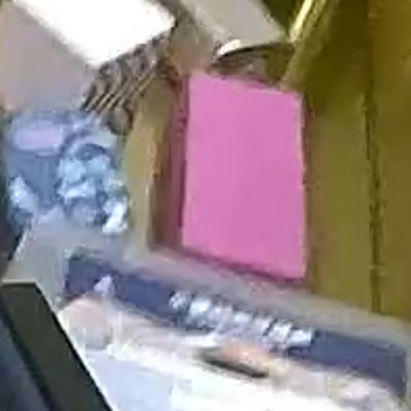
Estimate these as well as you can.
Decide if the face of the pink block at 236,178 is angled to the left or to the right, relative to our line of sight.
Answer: right
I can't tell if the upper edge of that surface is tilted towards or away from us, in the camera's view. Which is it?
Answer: away
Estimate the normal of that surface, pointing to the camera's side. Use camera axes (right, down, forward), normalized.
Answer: (0.31, -0.64, -0.70)
